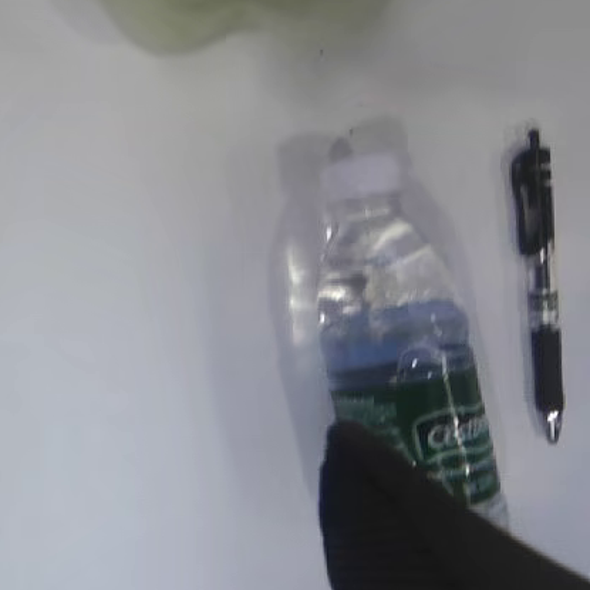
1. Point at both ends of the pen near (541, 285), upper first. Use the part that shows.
(528, 130) and (554, 442)
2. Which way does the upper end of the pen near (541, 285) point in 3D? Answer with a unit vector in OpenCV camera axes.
(-0.09, -0.99, -0.06)
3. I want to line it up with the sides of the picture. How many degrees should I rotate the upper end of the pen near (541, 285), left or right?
Turn it right by 5 deg.
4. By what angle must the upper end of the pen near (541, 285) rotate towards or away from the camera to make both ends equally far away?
Turn it away from the camera by 4 deg.
